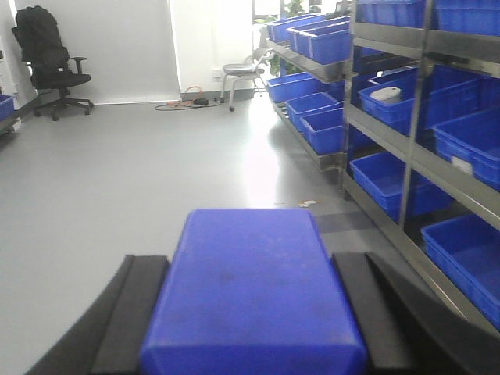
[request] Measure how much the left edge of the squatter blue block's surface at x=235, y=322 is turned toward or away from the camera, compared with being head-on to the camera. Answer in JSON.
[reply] {"direction": "away", "degrees": 2}
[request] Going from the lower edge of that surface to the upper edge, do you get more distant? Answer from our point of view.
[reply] Yes.
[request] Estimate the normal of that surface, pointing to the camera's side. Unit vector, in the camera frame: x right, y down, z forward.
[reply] x=-0.01, y=-0.90, z=-0.44
